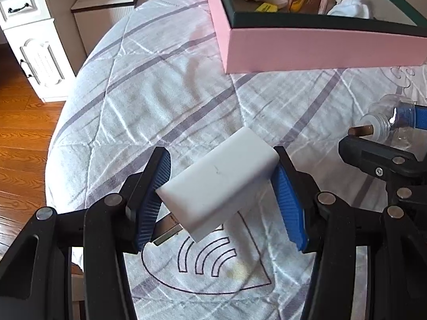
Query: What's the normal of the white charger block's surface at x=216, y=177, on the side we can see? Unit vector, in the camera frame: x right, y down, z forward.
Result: (0.01, -0.47, -0.88)
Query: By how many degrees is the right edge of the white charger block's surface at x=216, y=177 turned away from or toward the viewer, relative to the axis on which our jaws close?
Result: away from the viewer by 1°
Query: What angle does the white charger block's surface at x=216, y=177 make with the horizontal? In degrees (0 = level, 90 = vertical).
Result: 2°
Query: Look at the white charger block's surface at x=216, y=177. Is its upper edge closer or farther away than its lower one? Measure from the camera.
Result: farther away
